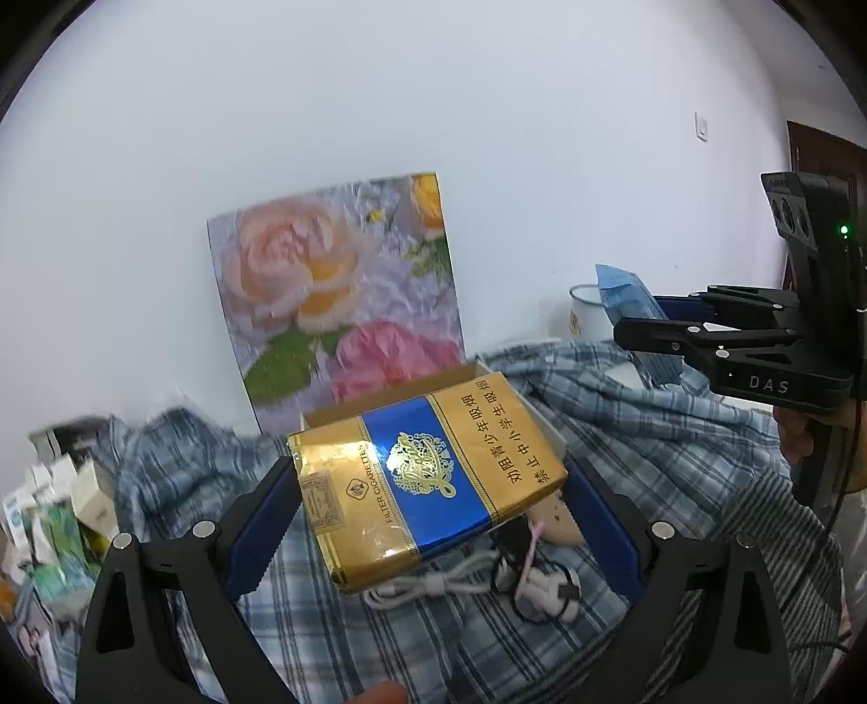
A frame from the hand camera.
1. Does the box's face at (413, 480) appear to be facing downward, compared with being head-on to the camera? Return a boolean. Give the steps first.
Normal (right, down, forward): (0.10, -0.64, -0.76)
Result: false
